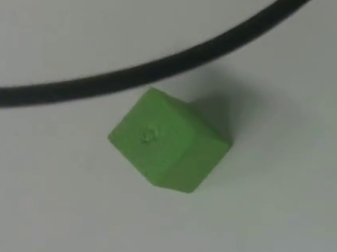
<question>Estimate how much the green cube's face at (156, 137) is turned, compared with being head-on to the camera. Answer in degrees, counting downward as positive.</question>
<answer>-10</answer>
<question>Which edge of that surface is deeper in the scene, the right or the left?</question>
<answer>left</answer>
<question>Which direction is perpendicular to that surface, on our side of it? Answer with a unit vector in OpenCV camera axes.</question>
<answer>[-0.47, -0.17, -0.87]</answer>
